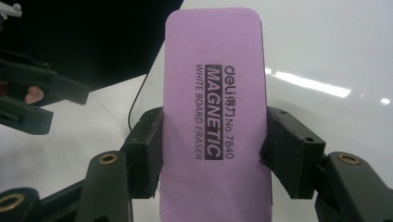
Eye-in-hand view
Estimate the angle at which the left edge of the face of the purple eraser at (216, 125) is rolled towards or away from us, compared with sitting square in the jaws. away by 4°
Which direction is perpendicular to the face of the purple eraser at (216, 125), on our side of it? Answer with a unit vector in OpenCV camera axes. [-0.05, -0.10, -0.99]
